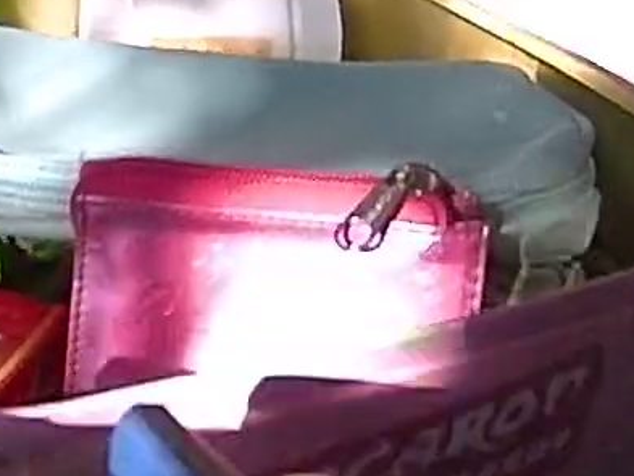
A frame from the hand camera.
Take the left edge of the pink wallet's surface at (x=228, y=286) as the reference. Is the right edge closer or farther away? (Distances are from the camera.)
Closer.
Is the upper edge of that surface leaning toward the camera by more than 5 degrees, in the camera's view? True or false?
True.
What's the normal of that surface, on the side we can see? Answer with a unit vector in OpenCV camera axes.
(-0.14, 0.28, -0.95)
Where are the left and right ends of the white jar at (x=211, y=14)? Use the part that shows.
(x=77, y=8) and (x=344, y=21)
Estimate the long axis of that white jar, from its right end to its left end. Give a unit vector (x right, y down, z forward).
(-0.98, -0.04, -0.21)
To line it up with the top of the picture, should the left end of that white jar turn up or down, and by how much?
Turn it down by 3 degrees.
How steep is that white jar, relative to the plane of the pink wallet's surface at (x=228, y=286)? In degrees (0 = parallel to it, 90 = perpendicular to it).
19 degrees.
